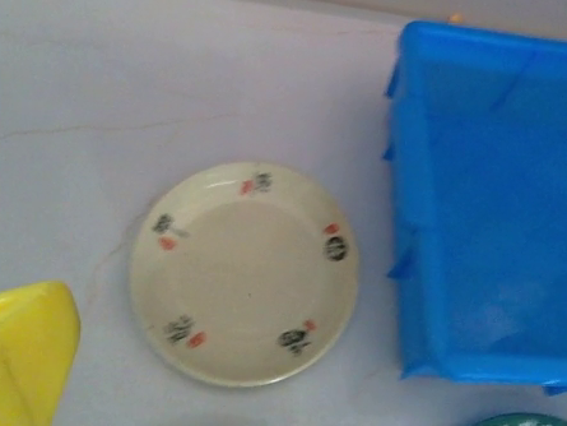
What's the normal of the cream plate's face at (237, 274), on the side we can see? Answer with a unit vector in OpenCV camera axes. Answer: (0.10, -0.41, -0.91)
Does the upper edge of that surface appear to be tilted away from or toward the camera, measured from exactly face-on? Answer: away from the camera
